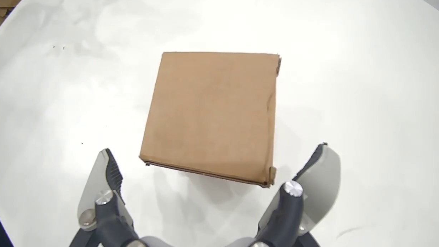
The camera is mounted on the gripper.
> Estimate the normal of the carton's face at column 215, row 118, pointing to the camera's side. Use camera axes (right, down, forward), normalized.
[-0.09, -0.26, -0.96]
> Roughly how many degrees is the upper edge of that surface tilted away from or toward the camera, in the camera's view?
17 degrees away from the camera
